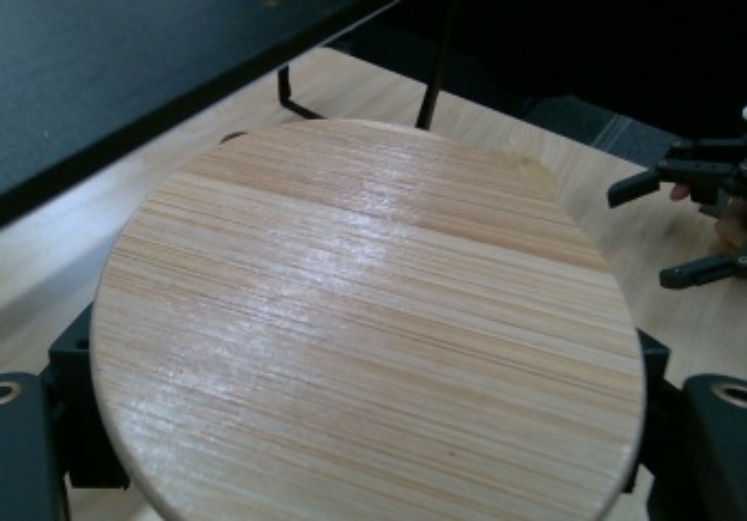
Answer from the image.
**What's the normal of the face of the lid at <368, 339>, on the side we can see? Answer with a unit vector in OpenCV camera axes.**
[0.14, -0.60, -0.79]

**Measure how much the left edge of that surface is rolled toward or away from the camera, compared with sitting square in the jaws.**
0°

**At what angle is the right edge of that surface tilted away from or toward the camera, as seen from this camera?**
9° away from the camera

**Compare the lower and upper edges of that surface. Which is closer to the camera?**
the lower edge

